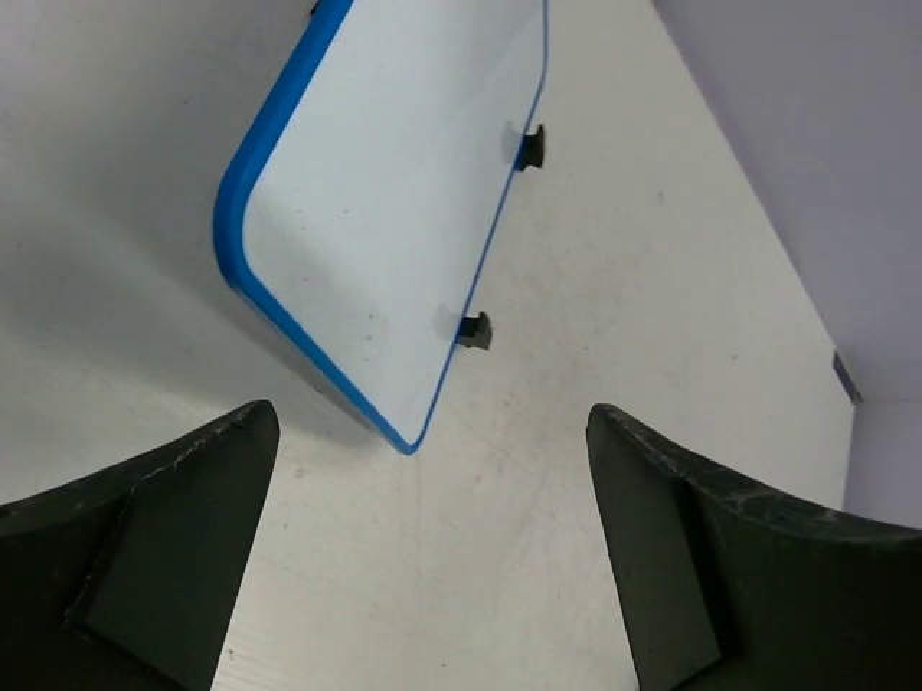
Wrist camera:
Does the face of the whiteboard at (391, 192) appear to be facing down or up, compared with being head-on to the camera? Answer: down
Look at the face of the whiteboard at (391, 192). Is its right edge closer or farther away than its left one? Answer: farther away
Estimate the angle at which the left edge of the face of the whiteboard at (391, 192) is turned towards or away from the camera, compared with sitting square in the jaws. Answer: towards the camera by 70°
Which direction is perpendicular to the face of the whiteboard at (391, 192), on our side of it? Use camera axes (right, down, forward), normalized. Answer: x=0.94, y=0.22, z=-0.24
